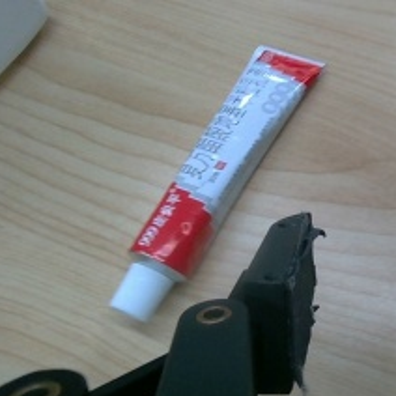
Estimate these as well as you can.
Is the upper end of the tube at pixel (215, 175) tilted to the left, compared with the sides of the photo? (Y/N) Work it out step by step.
Ends: upper (299, 44); lower (127, 315)
Result: N

